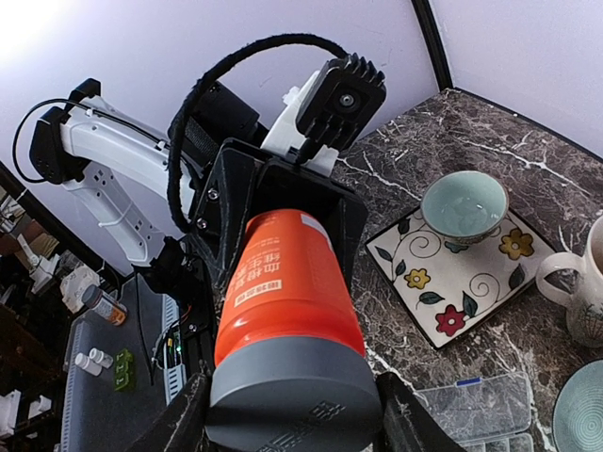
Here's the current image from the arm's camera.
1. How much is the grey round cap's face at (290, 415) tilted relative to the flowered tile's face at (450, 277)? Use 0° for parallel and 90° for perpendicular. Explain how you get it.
Normal (right, down, forward): [0.07, 0.29, -0.96]
Other normal: [-0.42, -0.66, -0.62]
Result: 68°
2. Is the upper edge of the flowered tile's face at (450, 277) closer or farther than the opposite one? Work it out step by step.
Normal (right, down, forward): [-0.42, -0.66, -0.62]
Result: farther
